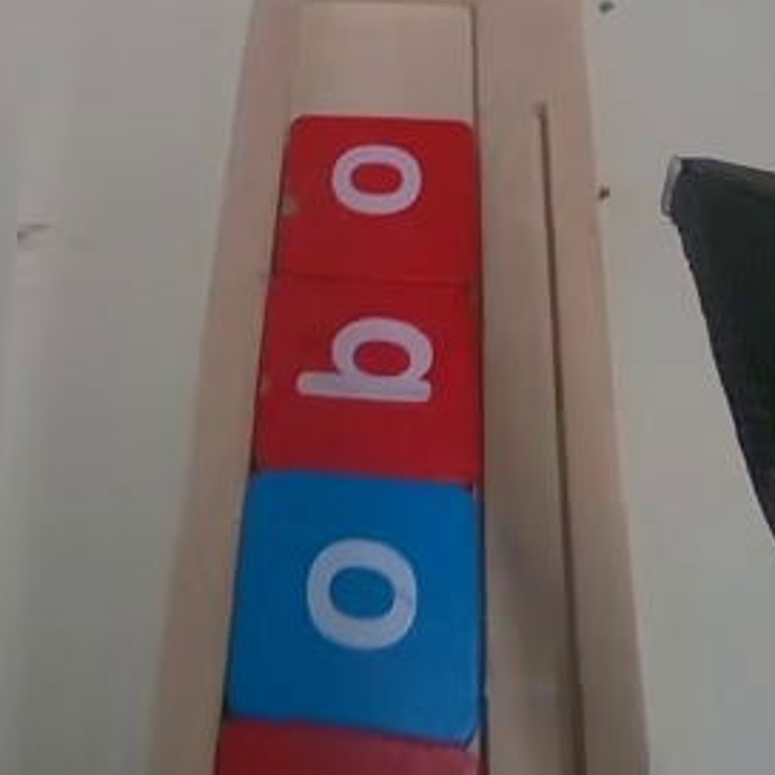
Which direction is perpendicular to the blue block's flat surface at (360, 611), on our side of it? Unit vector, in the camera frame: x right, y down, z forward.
[0.01, -0.42, -0.91]
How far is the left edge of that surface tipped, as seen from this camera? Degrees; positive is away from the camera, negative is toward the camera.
1
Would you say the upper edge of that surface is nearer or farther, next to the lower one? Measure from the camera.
Farther
